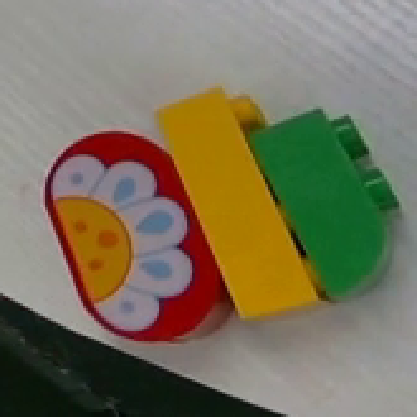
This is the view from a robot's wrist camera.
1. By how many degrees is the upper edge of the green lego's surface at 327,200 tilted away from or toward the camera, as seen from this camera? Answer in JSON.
{"direction": "away", "degrees": 6}
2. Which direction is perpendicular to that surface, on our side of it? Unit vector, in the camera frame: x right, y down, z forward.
x=-0.17, y=-0.11, z=-0.98
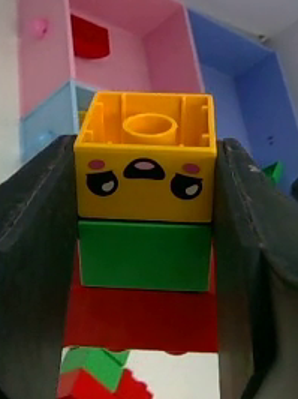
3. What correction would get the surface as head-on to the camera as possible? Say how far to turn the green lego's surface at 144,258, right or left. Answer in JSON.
{"turn": "right", "degrees": 7}
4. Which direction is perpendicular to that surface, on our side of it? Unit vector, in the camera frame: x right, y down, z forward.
x=-0.09, y=0.58, z=-0.81
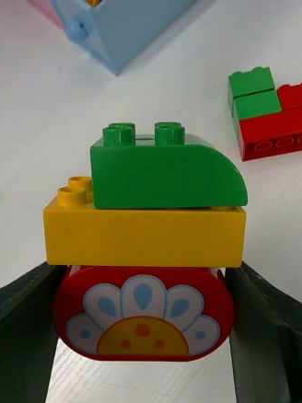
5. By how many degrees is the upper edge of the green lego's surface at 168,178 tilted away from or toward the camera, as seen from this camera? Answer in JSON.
{"direction": "toward", "degrees": 8}
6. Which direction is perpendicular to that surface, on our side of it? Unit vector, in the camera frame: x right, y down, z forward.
x=0.00, y=0.19, z=-0.98
